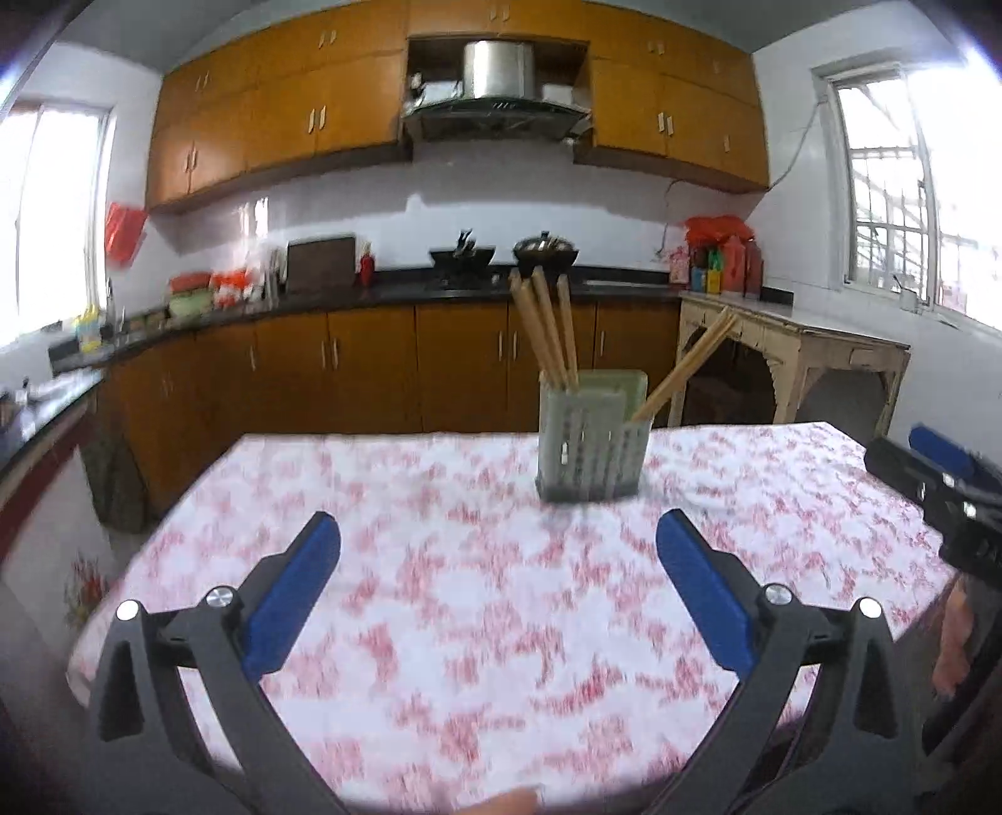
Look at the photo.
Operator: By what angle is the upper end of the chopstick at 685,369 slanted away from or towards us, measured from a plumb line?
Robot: towards by 7 deg
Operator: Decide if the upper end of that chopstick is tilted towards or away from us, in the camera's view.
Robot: towards
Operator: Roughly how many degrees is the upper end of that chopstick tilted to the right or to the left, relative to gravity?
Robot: right by 31 deg
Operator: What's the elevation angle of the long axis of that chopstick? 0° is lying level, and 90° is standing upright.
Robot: 58 deg
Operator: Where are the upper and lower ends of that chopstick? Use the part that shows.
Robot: 734,312 and 634,424
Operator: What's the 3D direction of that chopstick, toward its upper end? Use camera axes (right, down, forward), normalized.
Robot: x=0.42, y=-0.65, z=-0.64
